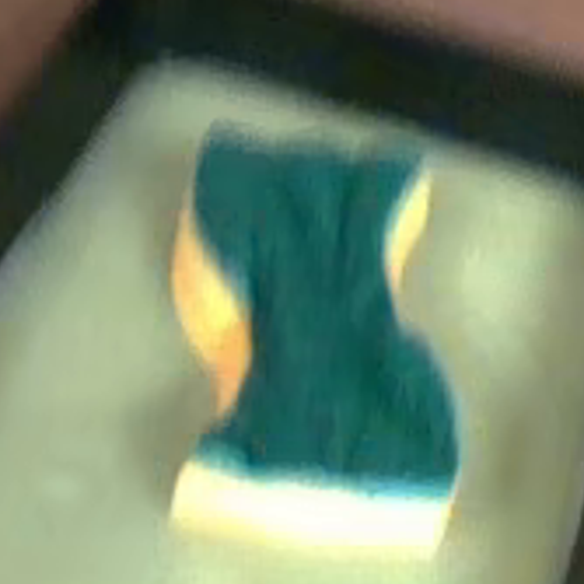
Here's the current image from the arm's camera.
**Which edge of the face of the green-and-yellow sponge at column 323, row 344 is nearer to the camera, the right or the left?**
The left edge

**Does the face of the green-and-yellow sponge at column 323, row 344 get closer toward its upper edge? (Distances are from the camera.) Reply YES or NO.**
NO

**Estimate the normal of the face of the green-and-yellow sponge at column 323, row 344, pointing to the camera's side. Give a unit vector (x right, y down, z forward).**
x=0.09, y=-0.65, z=-0.76

